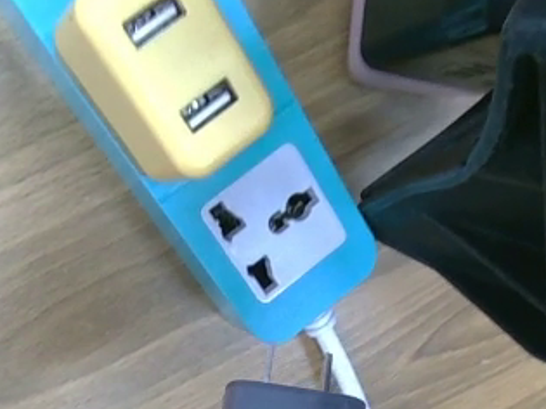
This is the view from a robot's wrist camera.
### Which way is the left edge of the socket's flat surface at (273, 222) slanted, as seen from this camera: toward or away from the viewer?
toward

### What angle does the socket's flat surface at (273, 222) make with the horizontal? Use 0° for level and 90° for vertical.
3°

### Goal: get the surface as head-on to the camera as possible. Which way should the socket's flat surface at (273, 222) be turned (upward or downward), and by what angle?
turn it up by 8°

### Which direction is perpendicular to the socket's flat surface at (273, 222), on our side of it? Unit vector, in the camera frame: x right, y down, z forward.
(0.33, 0.11, -0.94)

